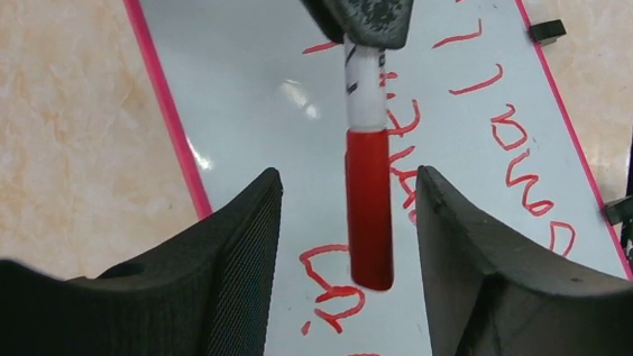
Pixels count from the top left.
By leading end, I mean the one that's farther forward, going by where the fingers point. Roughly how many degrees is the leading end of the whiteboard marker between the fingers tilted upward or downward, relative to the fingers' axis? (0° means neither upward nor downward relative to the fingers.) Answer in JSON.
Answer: {"direction": "up", "degrees": 48}
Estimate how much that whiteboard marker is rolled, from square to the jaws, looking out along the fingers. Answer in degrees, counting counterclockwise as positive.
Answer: 3
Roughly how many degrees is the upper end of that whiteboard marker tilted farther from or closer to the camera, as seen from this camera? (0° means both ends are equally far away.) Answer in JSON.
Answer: {"direction": "closer", "degrees": 14}
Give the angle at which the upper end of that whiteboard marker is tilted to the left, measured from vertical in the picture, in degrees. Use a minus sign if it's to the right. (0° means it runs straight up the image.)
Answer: 2
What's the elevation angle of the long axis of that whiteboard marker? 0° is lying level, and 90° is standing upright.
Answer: 7 degrees.
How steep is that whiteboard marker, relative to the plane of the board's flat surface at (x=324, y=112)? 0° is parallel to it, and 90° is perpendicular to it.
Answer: 20 degrees.
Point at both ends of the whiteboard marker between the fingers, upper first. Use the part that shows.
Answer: (x=363, y=36) and (x=371, y=290)
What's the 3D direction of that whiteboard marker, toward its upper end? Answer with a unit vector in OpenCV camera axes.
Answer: x=-0.05, y=-0.96, z=-0.26
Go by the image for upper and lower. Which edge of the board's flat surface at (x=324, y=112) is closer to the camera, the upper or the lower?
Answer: Lower.
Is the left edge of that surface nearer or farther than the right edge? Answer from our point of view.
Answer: Nearer.
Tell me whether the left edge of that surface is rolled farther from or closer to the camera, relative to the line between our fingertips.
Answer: Closer.
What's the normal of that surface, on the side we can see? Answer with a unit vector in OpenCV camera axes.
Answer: x=0.44, y=-0.14, z=-0.88
